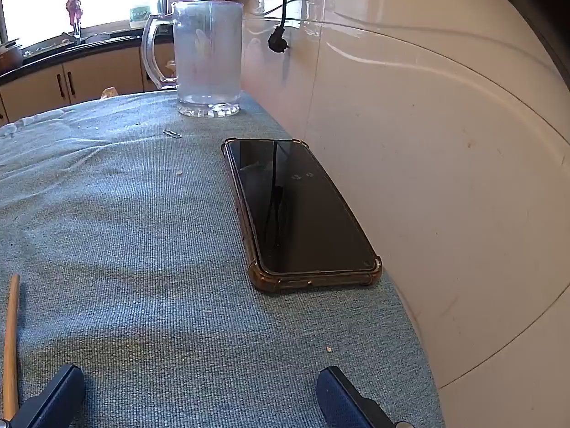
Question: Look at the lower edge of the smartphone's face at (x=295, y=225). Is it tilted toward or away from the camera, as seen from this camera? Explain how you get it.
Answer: Normal (right, down, forward): x=0.17, y=-0.77, z=-0.62
Result: Toward the camera.

